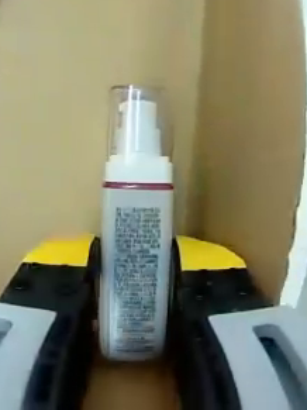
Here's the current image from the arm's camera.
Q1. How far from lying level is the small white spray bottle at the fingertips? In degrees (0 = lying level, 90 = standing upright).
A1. 16 deg

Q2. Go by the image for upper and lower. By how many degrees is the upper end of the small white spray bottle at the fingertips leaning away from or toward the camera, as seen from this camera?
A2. 4 deg away

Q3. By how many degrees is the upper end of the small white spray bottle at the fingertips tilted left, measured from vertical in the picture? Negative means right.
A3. -1

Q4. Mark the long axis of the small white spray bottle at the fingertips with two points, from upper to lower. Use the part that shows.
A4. (138, 86) and (132, 360)

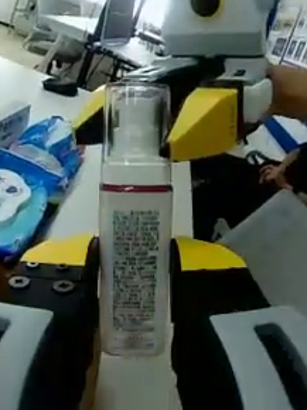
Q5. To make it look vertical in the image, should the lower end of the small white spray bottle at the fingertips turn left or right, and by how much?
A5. 0 deg

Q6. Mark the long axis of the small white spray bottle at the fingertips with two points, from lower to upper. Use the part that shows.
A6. (134, 355) and (135, 82)

